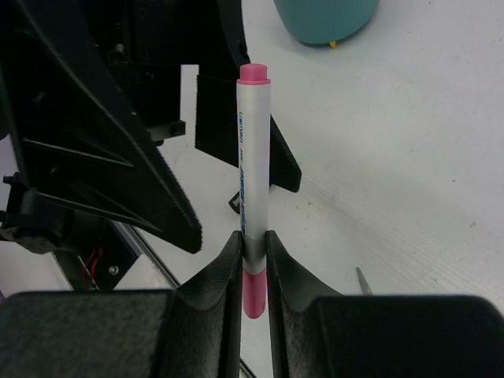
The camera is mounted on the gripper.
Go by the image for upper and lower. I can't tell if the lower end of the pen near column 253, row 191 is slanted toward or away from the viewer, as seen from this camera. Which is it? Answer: Away from the viewer.
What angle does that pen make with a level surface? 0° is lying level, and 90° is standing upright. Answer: 42°.
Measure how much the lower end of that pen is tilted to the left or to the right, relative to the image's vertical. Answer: 0°.
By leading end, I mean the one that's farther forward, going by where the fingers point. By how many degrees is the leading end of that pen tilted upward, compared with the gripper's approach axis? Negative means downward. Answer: 63
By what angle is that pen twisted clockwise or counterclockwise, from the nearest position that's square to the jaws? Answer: 0°.
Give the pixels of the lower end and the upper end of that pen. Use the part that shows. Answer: column 254, row 318 and column 253, row 64
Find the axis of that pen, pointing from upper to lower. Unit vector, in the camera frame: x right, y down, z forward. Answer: (0.01, 0.92, 0.39)
